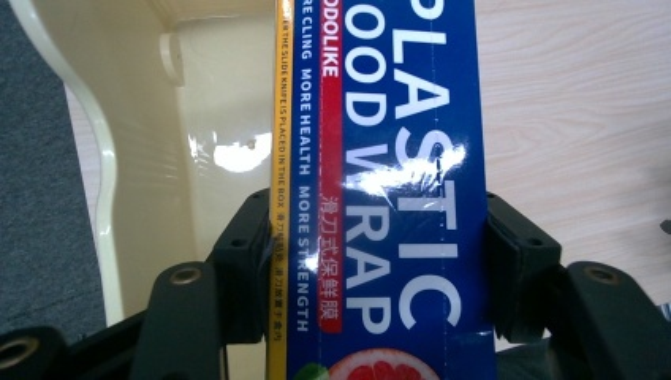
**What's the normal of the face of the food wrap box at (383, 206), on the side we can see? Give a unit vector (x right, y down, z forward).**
x=0.06, y=-0.17, z=-0.98

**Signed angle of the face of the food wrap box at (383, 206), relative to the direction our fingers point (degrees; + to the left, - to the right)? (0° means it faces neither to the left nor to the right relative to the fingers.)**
-4

